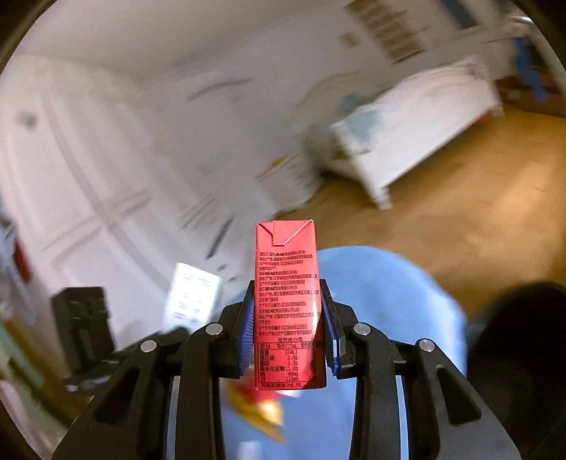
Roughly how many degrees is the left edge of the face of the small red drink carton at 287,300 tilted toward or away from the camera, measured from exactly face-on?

5° away from the camera.

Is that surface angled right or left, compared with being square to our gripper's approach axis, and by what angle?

7° left.

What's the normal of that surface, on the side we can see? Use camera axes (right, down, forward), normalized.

x=-0.10, y=-0.44, z=-0.89

